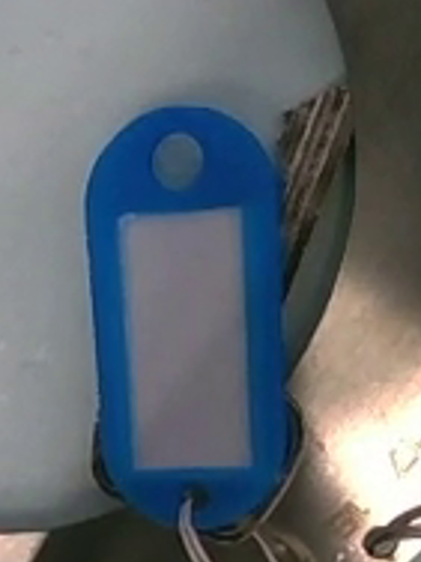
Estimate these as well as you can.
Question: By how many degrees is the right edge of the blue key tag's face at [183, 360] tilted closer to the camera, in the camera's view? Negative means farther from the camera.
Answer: 3

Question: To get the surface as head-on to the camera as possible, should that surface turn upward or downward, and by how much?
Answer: Turn it 9 deg upward

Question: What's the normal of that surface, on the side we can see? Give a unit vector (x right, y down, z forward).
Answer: x=-0.02, y=0.10, z=-1.00

